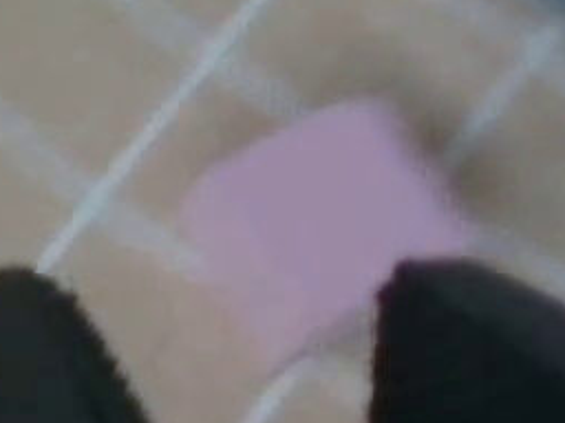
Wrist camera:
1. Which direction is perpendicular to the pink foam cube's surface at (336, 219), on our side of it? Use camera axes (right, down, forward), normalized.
[0.20, -0.30, -0.93]
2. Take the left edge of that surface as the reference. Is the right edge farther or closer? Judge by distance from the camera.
farther
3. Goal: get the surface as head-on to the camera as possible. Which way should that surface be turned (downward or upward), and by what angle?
turn it 18 degrees downward
